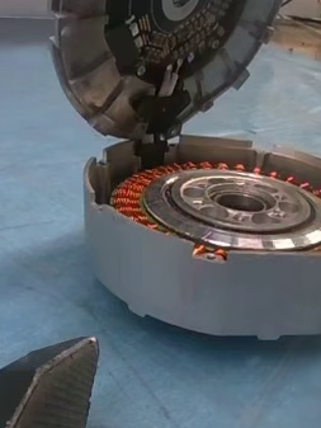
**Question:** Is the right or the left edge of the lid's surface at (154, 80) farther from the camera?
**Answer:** Right.

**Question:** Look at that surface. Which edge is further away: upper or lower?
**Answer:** Lower.

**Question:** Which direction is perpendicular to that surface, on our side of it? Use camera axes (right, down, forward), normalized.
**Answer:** [0.68, 0.42, -0.59]

